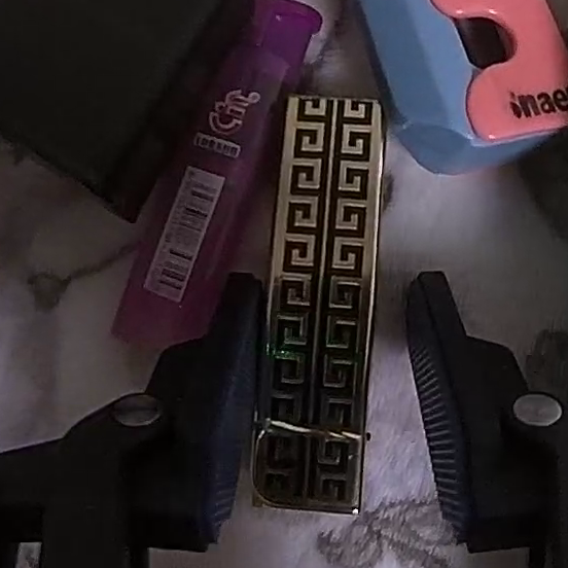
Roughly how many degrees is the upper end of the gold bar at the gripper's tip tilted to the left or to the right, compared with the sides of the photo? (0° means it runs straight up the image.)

3 degrees right.

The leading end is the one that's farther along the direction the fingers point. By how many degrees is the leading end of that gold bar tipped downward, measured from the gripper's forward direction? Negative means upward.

-57

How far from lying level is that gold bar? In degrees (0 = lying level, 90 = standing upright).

0 degrees.

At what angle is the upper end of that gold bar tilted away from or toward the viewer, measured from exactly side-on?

2 degrees away.

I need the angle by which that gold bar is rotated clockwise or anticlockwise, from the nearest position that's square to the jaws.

4 degrees clockwise.

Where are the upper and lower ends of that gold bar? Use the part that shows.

(332, 96) and (309, 511)

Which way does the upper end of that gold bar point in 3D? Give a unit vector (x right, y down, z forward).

[0.07, -1.00, 0.06]

